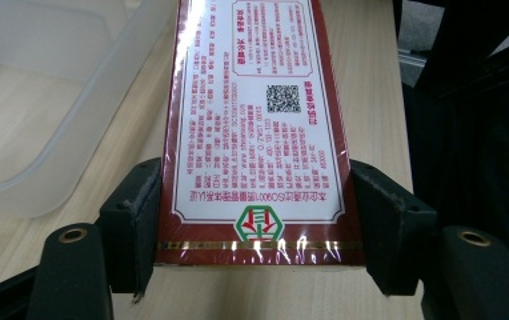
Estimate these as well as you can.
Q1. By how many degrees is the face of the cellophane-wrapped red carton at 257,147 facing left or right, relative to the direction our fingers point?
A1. 0 degrees.

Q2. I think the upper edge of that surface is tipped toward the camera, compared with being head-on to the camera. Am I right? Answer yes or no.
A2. No.

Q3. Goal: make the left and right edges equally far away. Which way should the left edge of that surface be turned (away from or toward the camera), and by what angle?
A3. Turn it away from the camera by 6 degrees.

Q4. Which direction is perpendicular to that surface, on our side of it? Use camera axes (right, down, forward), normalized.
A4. (0.08, -0.39, -0.92)

